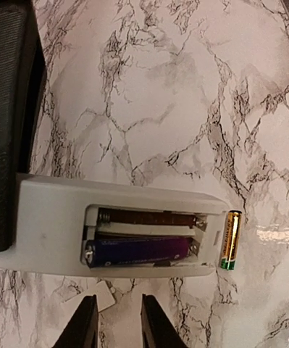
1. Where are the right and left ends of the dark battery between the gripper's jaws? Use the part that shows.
column 192, row 247 and column 84, row 253
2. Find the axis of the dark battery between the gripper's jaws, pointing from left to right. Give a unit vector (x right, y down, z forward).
[0.90, 0.07, 0.42]
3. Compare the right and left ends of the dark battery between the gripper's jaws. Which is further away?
The right end.
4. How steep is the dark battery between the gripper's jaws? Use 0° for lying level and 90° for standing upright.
49°.
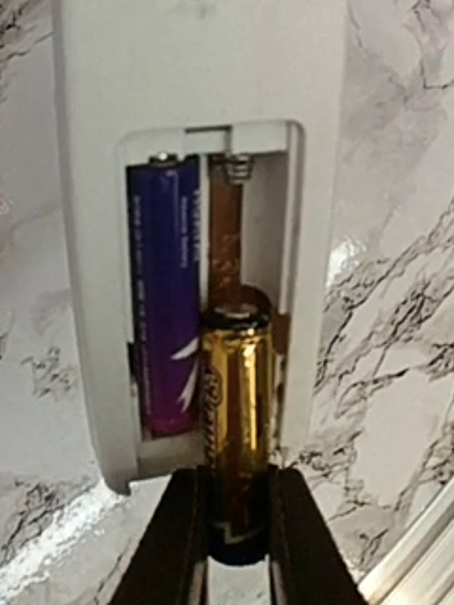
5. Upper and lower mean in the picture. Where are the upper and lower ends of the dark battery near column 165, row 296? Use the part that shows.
column 165, row 157 and column 168, row 435
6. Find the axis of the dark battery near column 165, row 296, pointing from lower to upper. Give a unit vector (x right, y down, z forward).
[0.03, -0.85, -0.52]
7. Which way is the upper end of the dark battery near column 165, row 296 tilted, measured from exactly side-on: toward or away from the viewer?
Toward the viewer.
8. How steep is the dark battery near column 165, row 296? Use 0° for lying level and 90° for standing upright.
25°.
